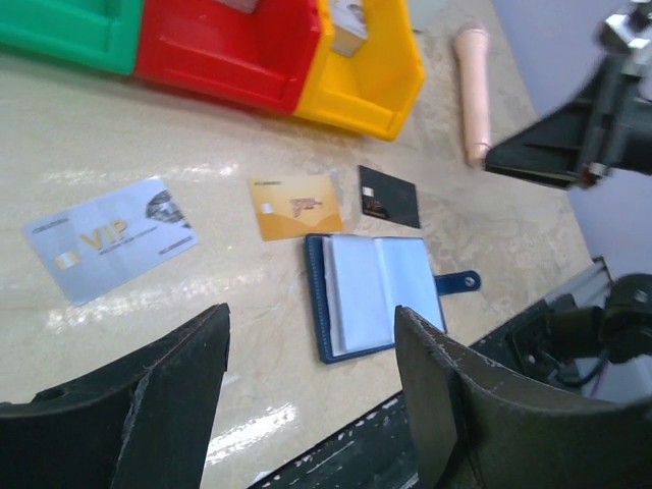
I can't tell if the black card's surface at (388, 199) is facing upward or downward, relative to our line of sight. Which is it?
upward
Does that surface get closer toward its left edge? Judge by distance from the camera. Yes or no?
yes
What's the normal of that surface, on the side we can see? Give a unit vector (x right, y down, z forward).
x=0.59, y=-0.27, z=-0.77
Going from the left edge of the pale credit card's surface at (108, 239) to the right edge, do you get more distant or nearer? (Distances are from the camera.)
more distant
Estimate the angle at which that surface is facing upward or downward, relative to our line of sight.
upward by 16 degrees
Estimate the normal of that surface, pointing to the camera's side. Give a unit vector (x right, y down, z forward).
x=0.59, y=-0.27, z=-0.76
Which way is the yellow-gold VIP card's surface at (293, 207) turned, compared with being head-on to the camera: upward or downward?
upward
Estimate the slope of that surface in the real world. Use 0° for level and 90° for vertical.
0 degrees
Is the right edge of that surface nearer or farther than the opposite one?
farther
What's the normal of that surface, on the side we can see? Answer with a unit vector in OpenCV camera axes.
x=0.58, y=-0.27, z=-0.76
